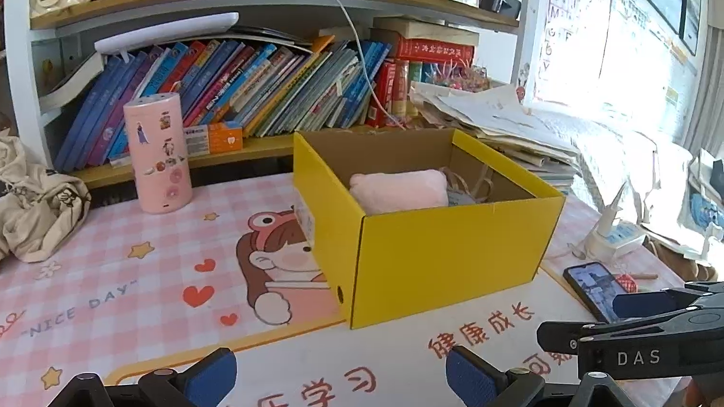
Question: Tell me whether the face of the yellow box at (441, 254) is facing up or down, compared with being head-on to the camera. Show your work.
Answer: Normal (right, down, forward): x=0.37, y=0.47, z=-0.80
Result: down

